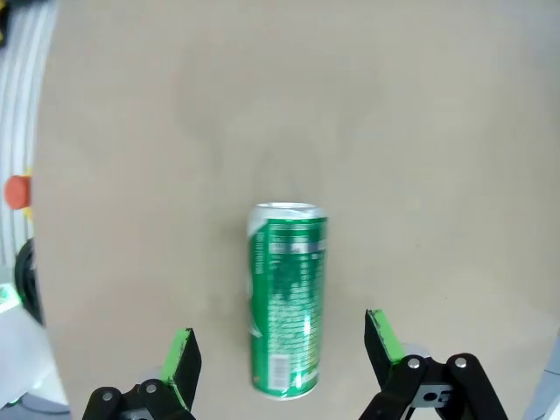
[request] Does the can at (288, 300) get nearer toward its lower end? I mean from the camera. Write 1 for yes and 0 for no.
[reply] 0
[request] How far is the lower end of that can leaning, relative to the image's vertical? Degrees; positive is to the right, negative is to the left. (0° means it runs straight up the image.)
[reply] -2
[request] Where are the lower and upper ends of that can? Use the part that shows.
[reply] (284, 398) and (290, 203)
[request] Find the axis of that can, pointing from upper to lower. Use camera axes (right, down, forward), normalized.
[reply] x=-0.02, y=0.99, z=0.11
